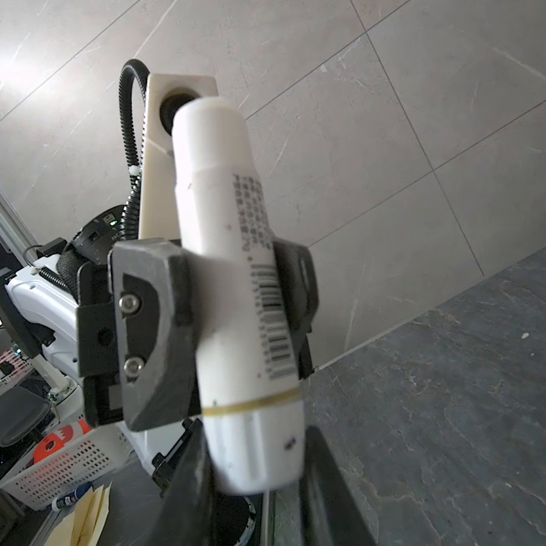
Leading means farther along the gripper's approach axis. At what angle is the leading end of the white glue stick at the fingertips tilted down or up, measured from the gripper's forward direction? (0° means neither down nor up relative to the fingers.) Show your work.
Ends: upper x=199, y=98; lower x=265, y=491
Axis, lower to upper (right, down, forward): x=-0.21, y=-0.96, z=0.19
Fingers: x=-0.04, y=-0.53, z=0.85
Result: 47 degrees up.
